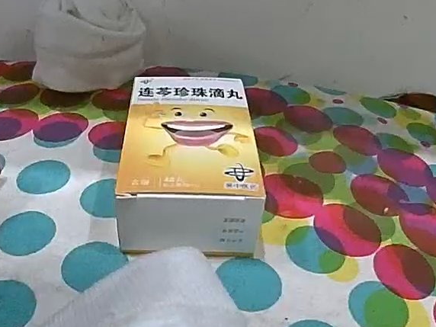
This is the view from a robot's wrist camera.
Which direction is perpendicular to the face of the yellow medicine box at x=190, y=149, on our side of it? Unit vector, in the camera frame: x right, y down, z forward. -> [0.07, -0.79, -0.61]
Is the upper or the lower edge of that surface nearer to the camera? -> Lower
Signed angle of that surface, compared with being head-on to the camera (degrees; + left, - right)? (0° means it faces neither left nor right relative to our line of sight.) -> -2
